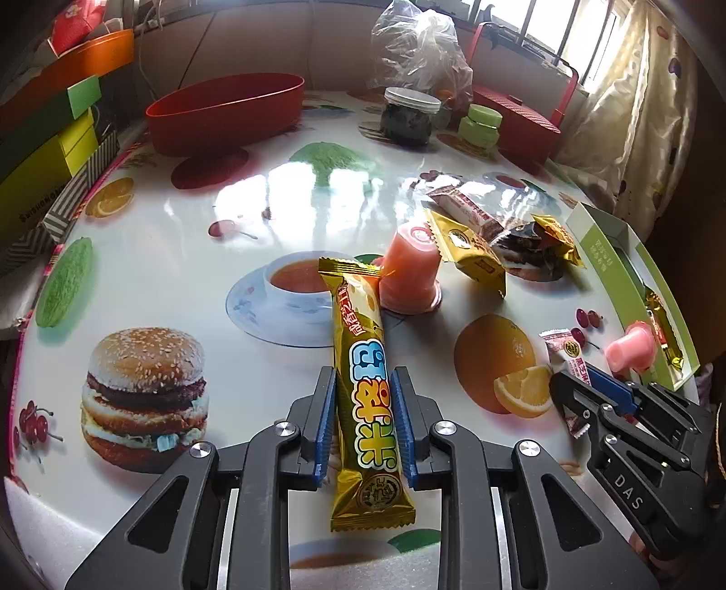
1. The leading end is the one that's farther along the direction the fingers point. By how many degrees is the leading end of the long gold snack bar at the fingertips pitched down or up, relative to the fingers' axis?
43° up
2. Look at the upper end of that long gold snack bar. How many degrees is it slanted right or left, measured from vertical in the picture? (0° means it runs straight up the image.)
4° left
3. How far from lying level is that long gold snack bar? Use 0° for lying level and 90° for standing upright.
1°
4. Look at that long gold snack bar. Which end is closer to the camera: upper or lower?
lower
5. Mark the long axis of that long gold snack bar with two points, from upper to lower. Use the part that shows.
352,255 and 373,529
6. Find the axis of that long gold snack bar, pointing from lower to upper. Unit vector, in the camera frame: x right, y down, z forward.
[-0.07, -0.83, 0.55]
